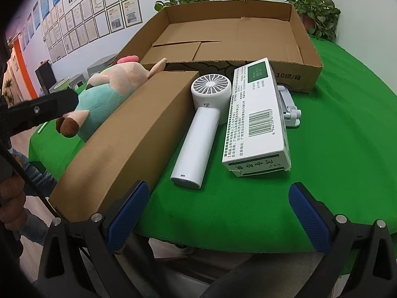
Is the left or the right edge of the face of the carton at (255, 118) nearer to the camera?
right
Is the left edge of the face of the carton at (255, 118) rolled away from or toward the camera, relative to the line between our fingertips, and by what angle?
31° away
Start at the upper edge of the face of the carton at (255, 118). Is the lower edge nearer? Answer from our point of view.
yes
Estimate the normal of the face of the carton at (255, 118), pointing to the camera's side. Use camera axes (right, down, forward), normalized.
[-0.58, -0.53, -0.61]
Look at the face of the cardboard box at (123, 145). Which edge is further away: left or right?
left
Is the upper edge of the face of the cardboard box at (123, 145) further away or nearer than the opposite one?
further away
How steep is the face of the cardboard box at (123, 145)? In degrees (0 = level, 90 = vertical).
1°
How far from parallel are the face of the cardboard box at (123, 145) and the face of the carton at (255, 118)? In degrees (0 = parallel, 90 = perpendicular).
27°
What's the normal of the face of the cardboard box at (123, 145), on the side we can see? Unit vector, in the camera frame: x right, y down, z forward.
[-0.15, -0.64, -0.75]
